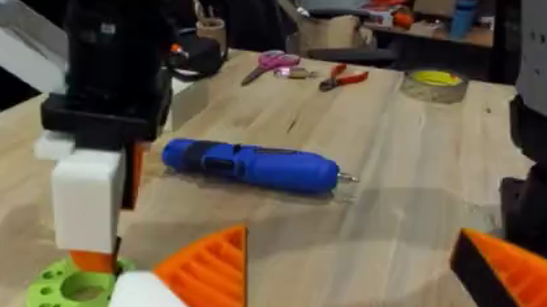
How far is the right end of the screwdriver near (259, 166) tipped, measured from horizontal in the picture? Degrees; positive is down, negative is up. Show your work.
Ends: right (357, 180); left (162, 152)
Result: 8
